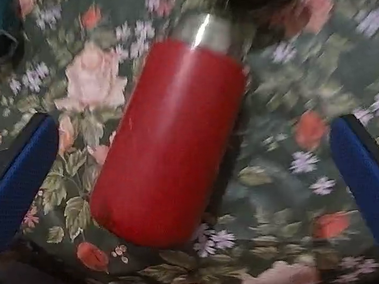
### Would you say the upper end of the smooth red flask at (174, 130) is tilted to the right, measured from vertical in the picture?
Yes

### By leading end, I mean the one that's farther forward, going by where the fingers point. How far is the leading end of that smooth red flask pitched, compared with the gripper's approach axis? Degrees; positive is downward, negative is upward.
-49

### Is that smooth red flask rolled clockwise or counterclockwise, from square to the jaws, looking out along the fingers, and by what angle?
20° clockwise

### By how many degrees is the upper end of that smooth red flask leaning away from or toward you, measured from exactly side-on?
8° away from me

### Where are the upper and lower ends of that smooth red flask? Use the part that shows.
(208, 12) and (139, 246)

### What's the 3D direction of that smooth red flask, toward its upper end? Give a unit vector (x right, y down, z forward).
[0.26, -0.96, 0.10]

